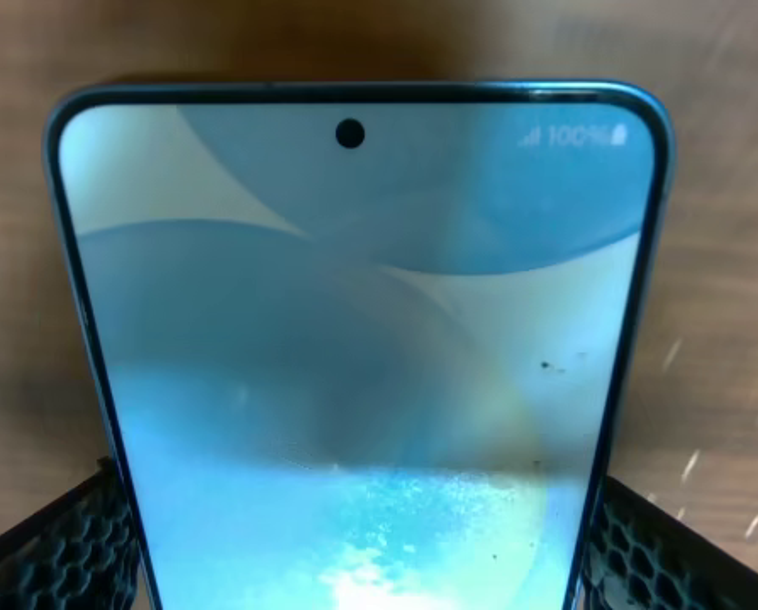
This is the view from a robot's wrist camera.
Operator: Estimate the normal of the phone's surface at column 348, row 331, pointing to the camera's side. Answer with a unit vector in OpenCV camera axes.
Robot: [-0.01, 0.41, -0.91]
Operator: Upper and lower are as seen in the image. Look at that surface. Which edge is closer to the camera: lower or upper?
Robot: upper
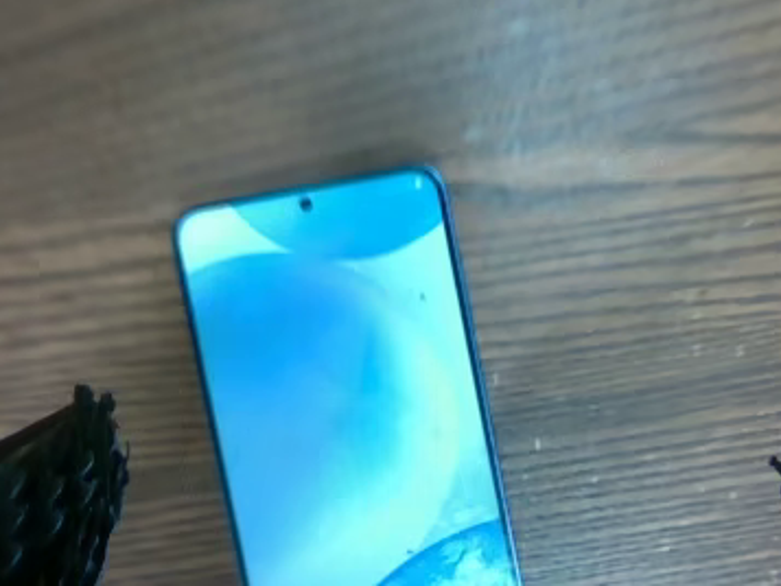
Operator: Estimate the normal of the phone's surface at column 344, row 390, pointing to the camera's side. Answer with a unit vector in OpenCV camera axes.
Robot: [-0.08, 0.14, -0.99]
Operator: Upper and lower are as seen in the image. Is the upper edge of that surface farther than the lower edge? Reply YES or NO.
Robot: NO
